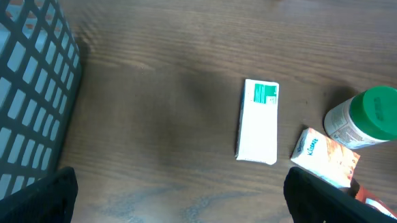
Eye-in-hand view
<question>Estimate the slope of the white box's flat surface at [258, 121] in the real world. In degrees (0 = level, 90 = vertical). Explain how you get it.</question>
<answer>Normal (right, down, forward): [0.01, -0.37, -0.93]
Up: [0.09, -0.34, -0.94]
Result: 5°</answer>
